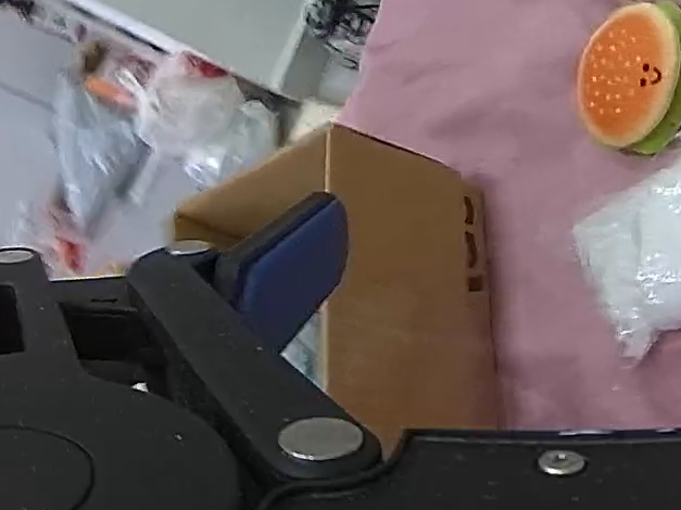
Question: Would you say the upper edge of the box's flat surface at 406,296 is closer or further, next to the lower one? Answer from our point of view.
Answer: further

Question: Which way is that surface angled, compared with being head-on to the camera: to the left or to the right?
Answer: right

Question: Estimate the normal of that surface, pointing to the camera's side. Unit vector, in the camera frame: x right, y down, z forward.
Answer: x=0.56, y=-0.25, z=-0.79

